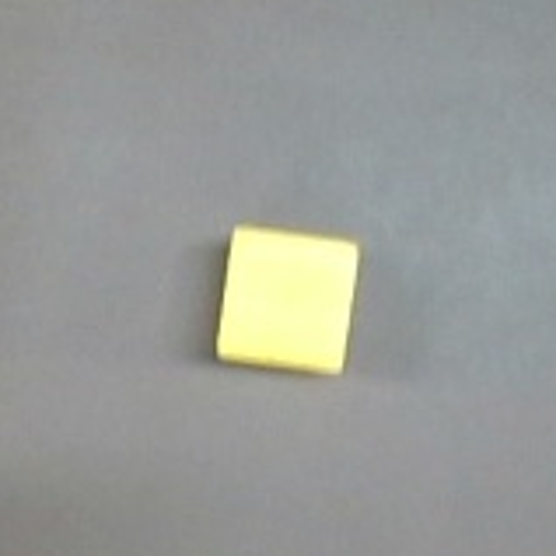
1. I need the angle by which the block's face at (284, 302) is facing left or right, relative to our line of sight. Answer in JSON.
{"direction": "none", "degrees": 0}
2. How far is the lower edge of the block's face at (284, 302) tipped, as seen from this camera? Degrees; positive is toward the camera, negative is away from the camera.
3
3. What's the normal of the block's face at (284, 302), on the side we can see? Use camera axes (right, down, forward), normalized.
[0.00, -0.06, -1.00]
